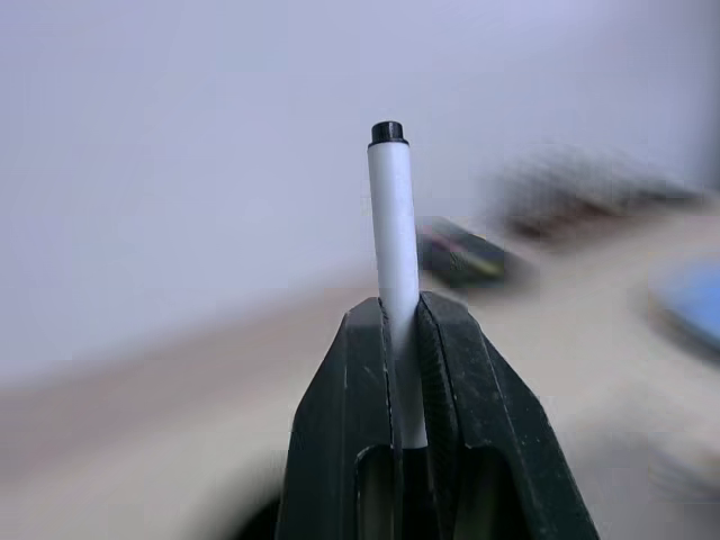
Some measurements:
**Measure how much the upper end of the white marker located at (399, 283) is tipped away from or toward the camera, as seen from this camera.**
6° away from the camera

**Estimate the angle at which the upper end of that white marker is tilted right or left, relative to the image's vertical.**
5° left

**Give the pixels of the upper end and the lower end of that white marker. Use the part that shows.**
(385, 122) and (414, 448)

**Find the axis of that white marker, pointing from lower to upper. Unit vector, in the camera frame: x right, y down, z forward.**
[-0.08, -0.99, 0.12]

